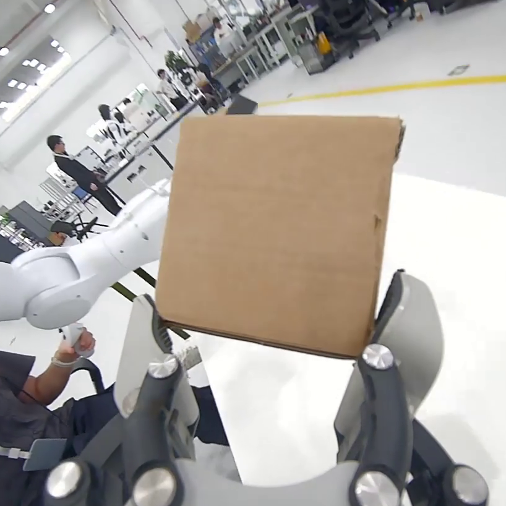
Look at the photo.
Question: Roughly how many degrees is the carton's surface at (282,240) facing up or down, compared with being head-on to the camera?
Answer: Up by 10°

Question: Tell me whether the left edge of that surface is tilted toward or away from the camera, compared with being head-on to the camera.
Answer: Away

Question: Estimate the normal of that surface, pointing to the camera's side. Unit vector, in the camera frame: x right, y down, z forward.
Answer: (-0.26, -0.13, -0.96)

